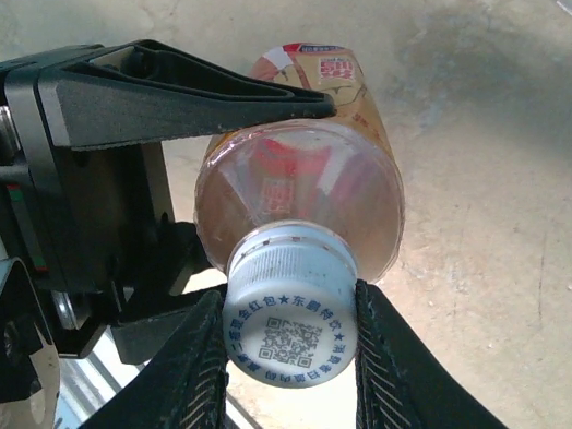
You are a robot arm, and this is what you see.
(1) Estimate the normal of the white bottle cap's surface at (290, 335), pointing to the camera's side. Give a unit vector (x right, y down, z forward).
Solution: x=-0.09, y=0.46, z=-0.88
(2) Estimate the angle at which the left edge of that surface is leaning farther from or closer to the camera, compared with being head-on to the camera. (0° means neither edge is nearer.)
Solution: Farther from the camera by 6 deg
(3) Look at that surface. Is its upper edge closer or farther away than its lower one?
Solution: Closer
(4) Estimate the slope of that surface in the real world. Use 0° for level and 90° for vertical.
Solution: 34 deg
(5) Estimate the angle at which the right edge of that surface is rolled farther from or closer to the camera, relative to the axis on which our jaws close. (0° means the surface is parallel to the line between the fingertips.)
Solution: Closer to the camera by 4 deg
